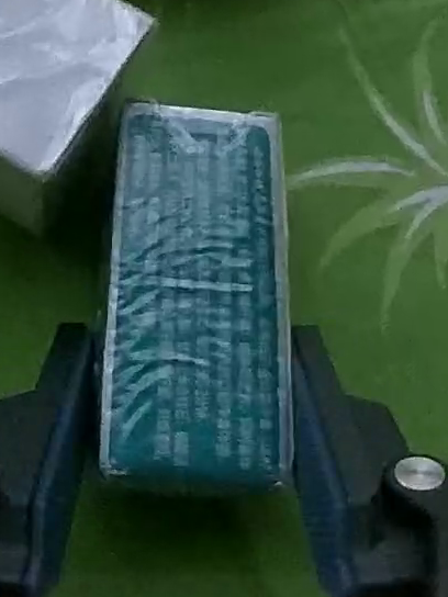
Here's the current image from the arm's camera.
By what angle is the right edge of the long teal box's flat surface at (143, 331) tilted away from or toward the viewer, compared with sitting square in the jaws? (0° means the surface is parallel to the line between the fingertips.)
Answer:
Away from the viewer by 5°
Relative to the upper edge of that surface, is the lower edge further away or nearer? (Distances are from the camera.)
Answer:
Nearer
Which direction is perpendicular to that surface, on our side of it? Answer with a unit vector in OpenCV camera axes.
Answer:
x=0.15, y=-0.32, z=-0.94
